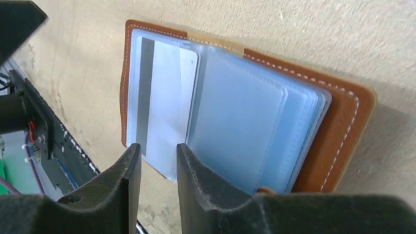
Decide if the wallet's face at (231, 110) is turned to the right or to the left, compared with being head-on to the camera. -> left
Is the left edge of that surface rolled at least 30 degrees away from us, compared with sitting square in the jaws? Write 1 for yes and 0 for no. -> 1
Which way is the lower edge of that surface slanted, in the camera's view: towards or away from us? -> away
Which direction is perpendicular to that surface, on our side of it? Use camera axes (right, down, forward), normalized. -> [-0.71, 0.13, -0.70]
